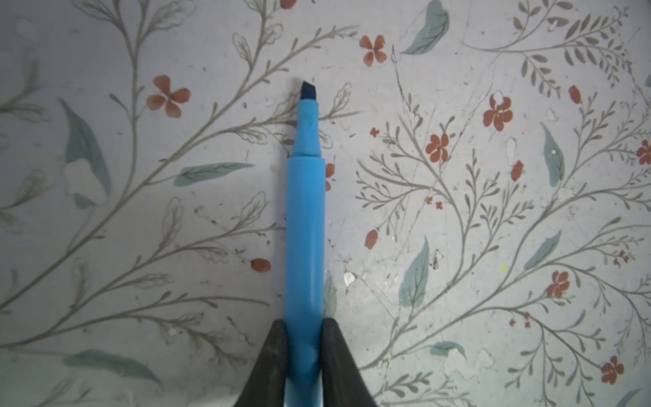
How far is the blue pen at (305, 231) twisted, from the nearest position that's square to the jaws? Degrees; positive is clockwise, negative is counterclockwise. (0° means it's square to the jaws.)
1
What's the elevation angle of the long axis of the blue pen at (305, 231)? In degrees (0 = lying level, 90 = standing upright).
4°
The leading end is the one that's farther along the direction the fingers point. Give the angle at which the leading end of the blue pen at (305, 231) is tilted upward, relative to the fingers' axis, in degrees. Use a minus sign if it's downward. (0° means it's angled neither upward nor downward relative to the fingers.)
64
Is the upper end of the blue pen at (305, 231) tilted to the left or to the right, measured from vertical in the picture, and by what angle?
1° right
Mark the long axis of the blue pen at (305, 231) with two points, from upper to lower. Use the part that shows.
(307, 82) and (303, 406)
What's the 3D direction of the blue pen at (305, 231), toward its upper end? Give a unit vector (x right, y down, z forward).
(0.01, -1.00, -0.02)
